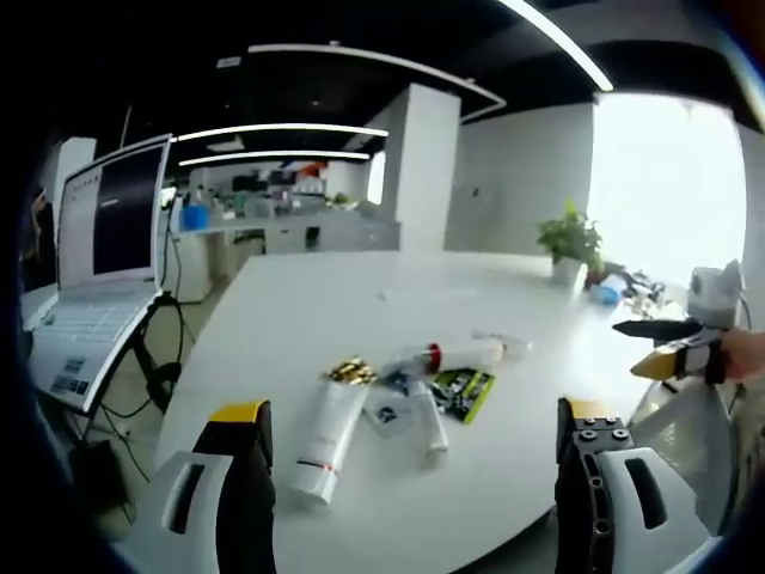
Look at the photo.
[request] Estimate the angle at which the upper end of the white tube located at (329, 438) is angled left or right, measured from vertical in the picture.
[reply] Right by 18 degrees
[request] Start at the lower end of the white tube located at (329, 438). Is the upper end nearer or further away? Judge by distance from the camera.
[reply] Further away
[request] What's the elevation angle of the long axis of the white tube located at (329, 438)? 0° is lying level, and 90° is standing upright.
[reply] 7 degrees
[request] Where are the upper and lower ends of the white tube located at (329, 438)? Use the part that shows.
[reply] (349, 377) and (311, 499)
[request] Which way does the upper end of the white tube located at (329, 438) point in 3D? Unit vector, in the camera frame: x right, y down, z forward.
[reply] (0.08, -0.21, 0.97)
